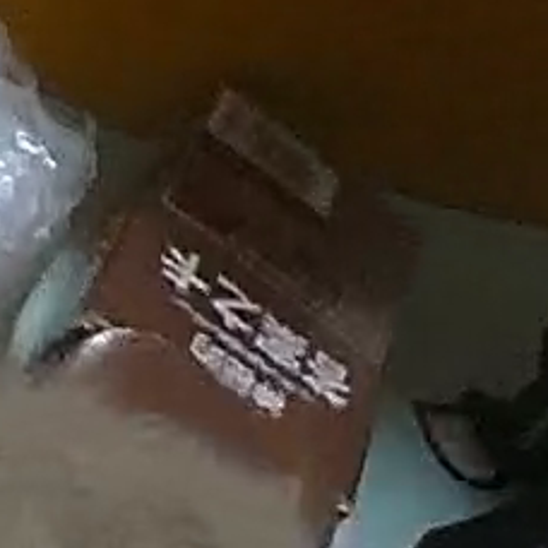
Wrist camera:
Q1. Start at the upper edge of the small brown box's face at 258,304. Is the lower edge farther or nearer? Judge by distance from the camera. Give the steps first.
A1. Normal (right, down, forward): x=0.58, y=-0.53, z=-0.62
Result: nearer

